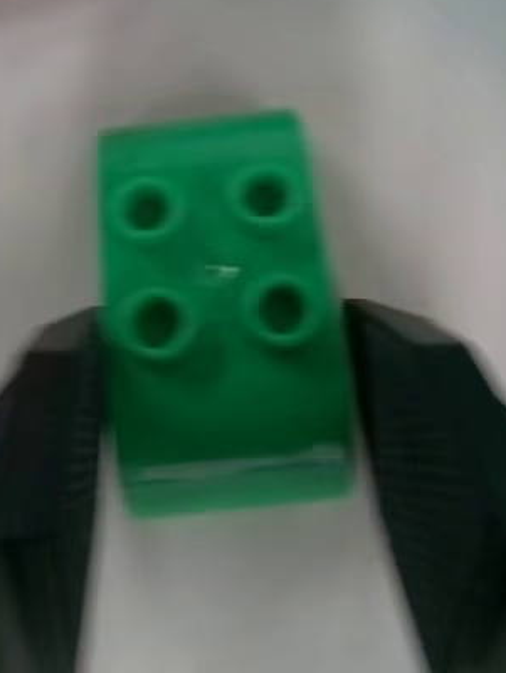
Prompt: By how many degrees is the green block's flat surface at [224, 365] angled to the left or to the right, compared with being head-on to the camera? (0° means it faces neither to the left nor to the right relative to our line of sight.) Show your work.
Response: Normal (right, down, forward): (0.05, -0.06, -1.00)
Result: right by 1 deg

